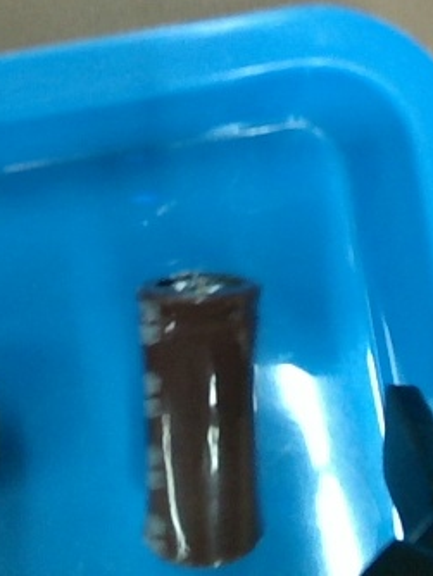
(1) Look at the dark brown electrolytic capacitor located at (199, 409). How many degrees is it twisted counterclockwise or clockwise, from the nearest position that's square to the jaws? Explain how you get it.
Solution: Ends: upper (199, 273); lower (200, 565)
Axis, lower to upper (right, down, forward): x=0.00, y=-0.98, z=-0.22
Fingers: x=0.02, y=-0.26, z=0.97
Result: 1° clockwise
